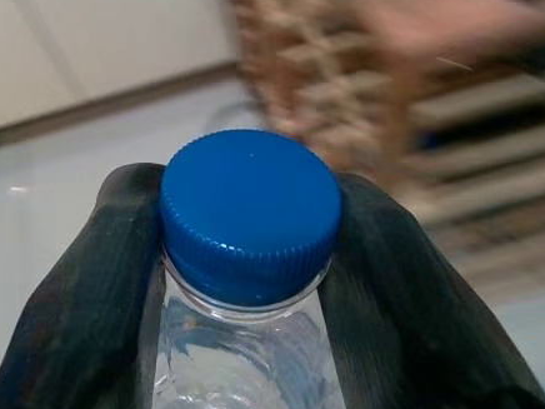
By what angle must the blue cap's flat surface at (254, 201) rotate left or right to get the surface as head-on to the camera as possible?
Turn it 5° left.

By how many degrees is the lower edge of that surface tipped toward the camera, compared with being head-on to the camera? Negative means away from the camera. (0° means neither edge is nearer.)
43

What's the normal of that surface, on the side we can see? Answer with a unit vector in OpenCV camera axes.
x=0.09, y=-0.68, z=-0.73

